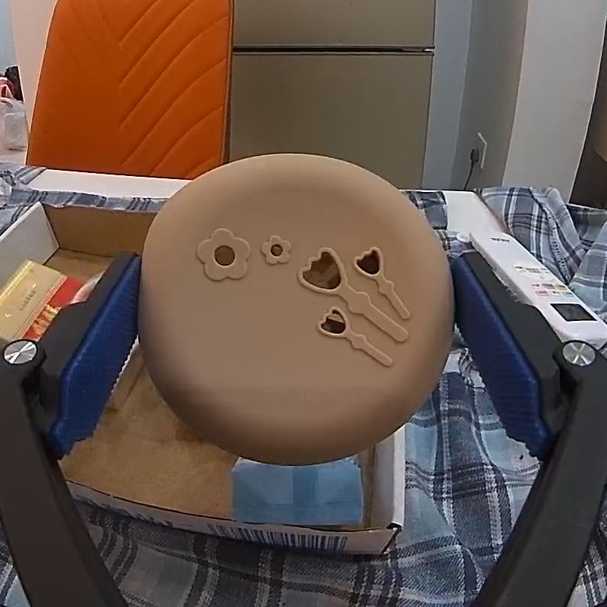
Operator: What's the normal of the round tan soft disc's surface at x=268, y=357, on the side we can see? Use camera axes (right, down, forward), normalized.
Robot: [0.02, -0.14, -0.99]
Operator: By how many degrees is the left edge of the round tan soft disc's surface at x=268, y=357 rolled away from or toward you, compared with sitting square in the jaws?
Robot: 0 degrees
